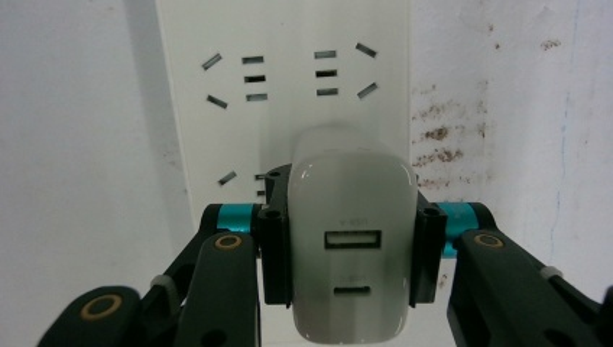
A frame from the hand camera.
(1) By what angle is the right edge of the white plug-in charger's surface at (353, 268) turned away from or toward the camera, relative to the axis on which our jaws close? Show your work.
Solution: Normal (right, down, forward): [0.01, 0.27, -0.96]
Line between the fingertips: [1.00, 0.01, 0.01]
Result: 0 degrees
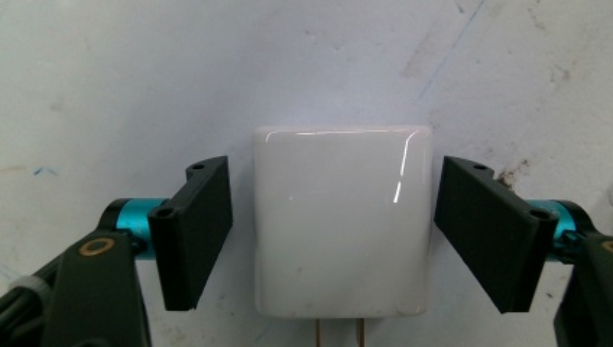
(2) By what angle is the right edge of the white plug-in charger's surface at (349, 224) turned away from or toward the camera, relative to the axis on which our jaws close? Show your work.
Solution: Normal (right, down, forward): [0.00, 0.01, -1.00]
Line between the fingertips: [1.00, 0.00, 0.00]
Result: 0 degrees
